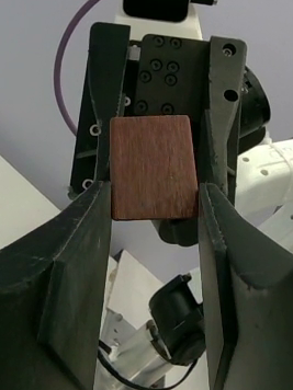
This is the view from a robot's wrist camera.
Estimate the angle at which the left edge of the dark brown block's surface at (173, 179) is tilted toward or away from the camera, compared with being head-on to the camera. 1° away from the camera
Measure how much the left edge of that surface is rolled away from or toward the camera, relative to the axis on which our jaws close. 2° away from the camera
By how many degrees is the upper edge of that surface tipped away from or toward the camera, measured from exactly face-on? 13° away from the camera
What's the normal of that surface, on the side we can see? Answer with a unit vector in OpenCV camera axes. x=-0.08, y=-0.19, z=-0.98
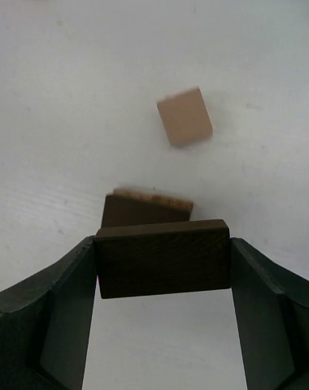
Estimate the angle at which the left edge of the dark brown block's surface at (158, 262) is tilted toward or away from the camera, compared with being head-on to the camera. 2° away from the camera
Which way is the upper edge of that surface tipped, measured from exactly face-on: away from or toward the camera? toward the camera
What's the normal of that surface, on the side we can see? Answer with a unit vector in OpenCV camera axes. x=-0.04, y=0.18, z=-0.98
